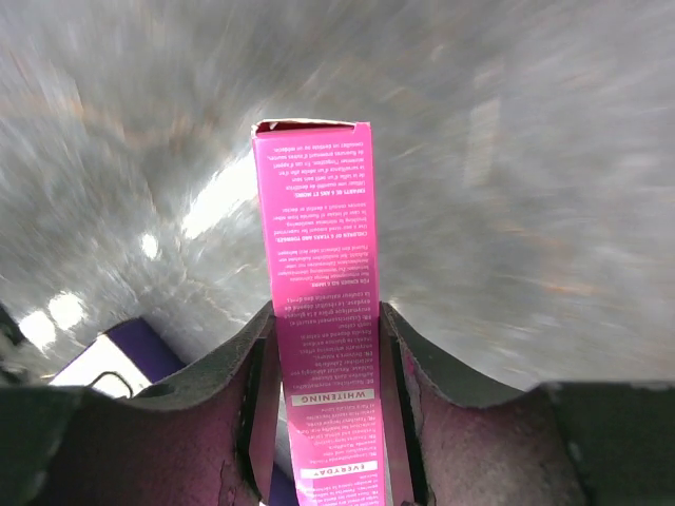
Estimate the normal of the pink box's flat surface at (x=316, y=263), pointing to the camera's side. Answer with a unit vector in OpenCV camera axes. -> x=0.06, y=0.29, z=-0.95
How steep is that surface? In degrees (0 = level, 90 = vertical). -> 11 deg
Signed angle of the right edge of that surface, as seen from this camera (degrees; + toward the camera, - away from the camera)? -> -1
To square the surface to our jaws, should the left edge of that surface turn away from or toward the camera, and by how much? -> turn it 3 deg away from the camera
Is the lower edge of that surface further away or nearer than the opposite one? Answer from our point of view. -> further away
